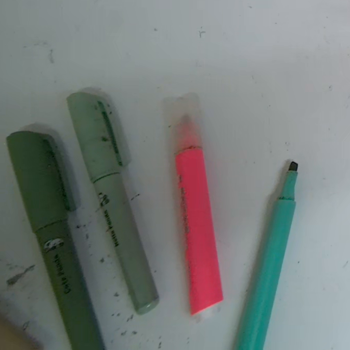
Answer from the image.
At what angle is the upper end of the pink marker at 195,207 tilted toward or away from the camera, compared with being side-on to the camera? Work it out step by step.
Ends: upper 183,115; lower 208,307
Axis, lower to upper (right, down, forward): (-0.19, -0.94, 0.28)
Result: 12° away
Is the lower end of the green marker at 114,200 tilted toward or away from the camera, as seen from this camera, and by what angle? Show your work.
Ends: lower 147,312; upper 83,91
Axis, upper to lower (right, down, forward): (0.34, 0.91, -0.25)
Result: 15° toward
